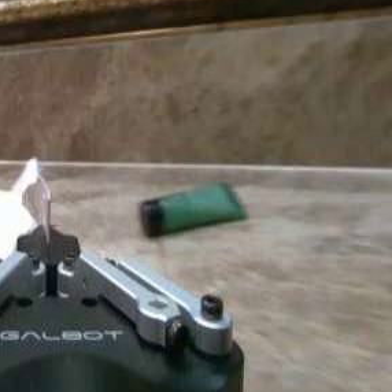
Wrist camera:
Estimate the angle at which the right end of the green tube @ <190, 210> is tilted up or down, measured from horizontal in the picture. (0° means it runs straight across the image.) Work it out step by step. Ends: right <243, 197>; left <141, 222>
Result: Up by 14 deg.
